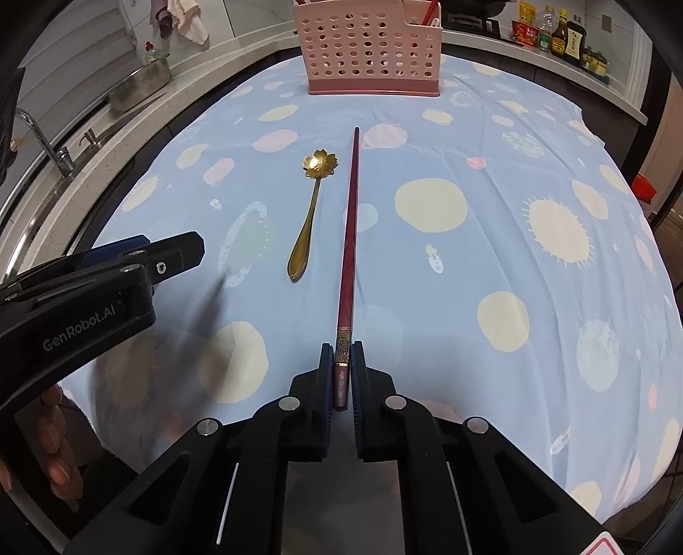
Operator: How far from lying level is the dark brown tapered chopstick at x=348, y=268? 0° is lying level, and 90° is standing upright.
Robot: 1°
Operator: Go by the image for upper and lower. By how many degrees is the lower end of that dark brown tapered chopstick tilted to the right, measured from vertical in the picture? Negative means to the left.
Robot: -4
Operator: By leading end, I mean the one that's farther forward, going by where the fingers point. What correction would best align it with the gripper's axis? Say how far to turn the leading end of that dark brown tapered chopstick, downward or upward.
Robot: Turn it down by 46°
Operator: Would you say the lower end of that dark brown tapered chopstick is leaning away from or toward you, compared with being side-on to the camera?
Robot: Toward
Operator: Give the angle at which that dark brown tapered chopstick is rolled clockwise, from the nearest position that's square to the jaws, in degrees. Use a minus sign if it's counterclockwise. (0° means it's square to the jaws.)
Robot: 5
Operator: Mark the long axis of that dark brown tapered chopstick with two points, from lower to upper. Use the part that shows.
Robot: x=339, y=410 and x=357, y=127
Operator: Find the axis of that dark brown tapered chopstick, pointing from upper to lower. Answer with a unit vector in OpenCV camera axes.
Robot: [-0.07, 0.86, -0.51]
